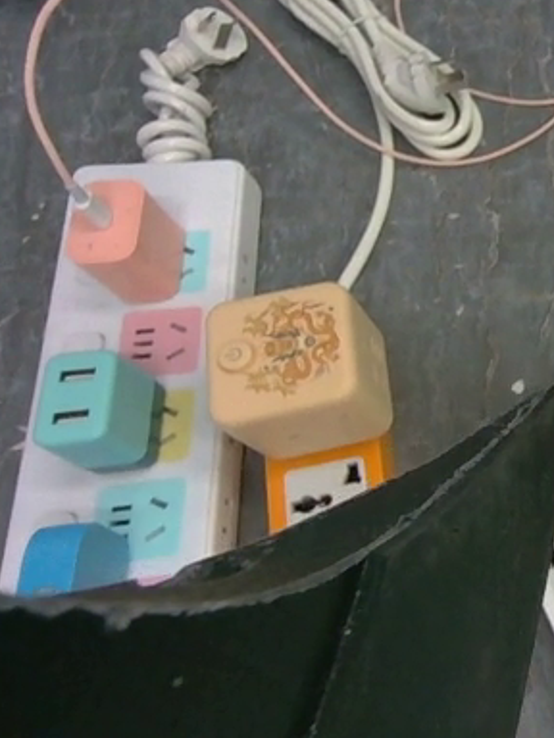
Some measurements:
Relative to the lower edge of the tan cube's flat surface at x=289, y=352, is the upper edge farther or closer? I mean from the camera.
Farther
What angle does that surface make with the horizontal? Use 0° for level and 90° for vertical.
2°
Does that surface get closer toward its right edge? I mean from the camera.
Yes
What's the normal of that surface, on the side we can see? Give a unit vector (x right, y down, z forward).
[-0.35, -0.35, -0.87]
